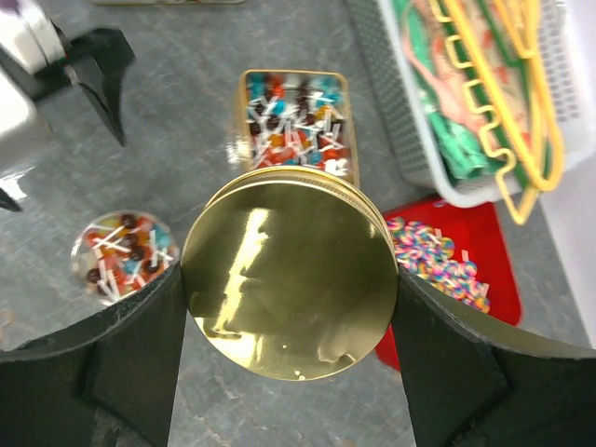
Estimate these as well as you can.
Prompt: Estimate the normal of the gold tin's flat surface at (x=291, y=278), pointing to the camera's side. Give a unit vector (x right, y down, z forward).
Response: (-0.06, 0.31, -0.95)

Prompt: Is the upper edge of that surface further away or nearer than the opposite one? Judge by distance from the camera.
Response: nearer

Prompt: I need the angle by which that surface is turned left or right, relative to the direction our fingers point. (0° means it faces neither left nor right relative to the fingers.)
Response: left by 5 degrees

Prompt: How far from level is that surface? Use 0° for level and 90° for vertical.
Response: 31 degrees

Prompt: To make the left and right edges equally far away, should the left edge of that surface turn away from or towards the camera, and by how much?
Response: turn it towards the camera by 5 degrees

